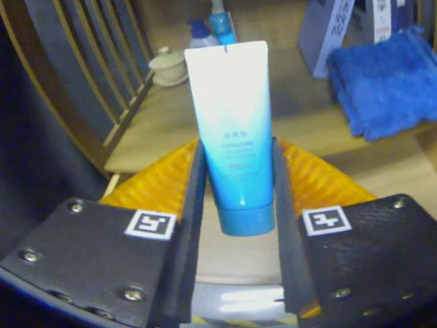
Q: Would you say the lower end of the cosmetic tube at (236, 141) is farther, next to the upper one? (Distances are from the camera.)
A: yes
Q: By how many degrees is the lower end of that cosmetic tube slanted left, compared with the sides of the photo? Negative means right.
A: -7
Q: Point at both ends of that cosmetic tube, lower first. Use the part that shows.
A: (249, 235) and (225, 43)
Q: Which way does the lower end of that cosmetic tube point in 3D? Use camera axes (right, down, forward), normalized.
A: x=0.11, y=0.88, z=0.46
